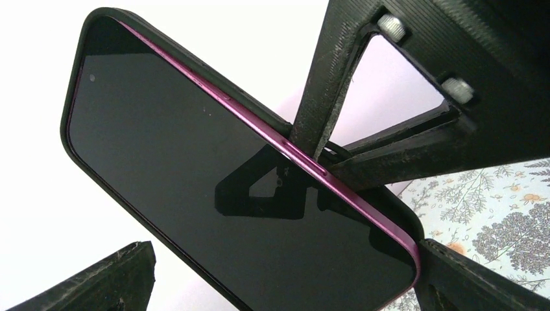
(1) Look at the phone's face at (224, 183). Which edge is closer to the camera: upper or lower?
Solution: Upper
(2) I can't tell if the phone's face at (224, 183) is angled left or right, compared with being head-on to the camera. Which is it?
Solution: Left
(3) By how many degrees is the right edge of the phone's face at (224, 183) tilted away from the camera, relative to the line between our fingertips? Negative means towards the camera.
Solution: -19
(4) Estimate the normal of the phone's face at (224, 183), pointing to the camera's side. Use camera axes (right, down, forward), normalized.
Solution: (-0.35, 0.28, -0.89)
